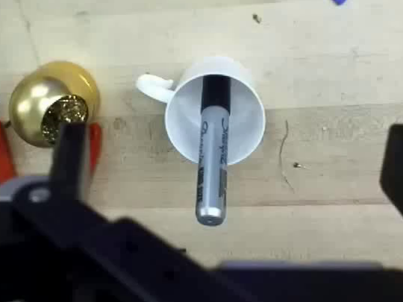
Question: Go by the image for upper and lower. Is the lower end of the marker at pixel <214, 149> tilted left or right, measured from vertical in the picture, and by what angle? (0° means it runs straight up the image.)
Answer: 3 deg left

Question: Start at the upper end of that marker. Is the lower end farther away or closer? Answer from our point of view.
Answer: closer

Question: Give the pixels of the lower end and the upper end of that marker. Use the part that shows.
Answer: <210, 225> and <217, 75>

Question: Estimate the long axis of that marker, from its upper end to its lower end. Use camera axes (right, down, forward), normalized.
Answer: (-0.06, 0.85, -0.52)

